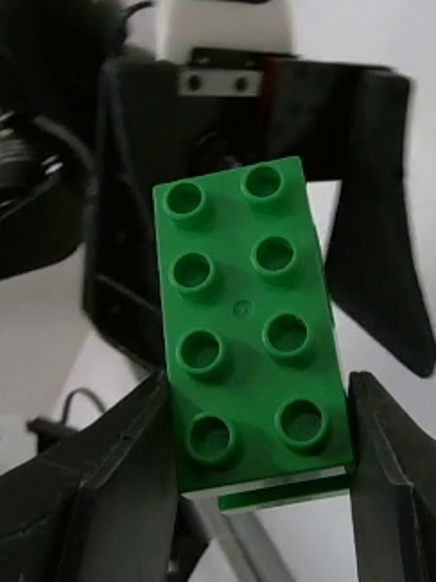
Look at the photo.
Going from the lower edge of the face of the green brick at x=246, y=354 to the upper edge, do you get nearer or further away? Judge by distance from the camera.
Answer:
further away
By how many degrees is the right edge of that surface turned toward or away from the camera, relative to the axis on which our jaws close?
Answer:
7° toward the camera
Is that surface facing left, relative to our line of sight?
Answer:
yes
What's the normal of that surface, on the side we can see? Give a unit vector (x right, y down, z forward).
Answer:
[-0.22, -0.39, -0.89]
